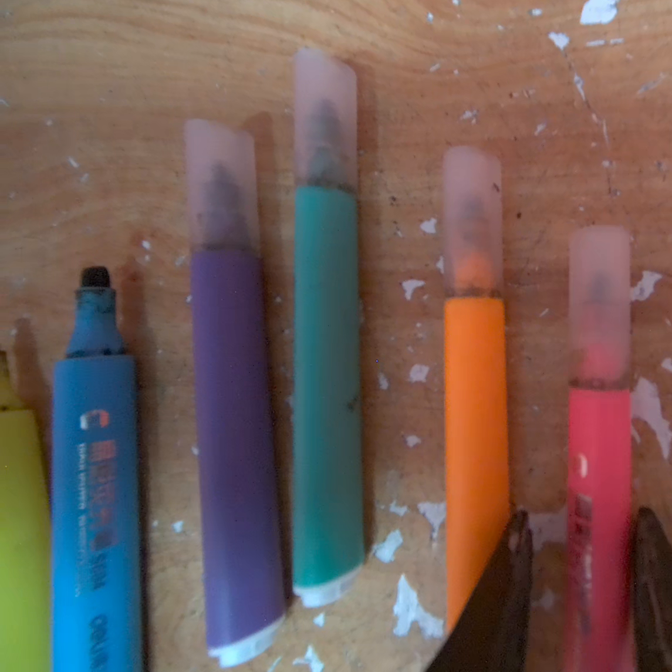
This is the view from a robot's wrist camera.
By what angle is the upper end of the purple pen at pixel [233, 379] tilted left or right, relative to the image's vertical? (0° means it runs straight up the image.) left by 3 deg
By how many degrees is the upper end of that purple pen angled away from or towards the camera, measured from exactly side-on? away from the camera by 4 deg
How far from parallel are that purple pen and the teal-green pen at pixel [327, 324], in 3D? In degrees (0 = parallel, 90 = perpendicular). 5 deg
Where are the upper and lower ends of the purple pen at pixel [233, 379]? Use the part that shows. [220, 123] and [248, 660]
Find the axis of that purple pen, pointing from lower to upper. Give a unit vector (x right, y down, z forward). x=-0.09, y=-0.99, z=0.12
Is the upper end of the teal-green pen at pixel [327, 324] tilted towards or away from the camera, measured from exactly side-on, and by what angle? away from the camera by 7 deg
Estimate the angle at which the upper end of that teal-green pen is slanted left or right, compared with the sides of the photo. 0 deg
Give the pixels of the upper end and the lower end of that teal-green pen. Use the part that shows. [327, 53] and [328, 604]
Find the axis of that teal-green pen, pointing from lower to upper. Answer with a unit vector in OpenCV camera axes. x=-0.02, y=-1.00, z=0.07
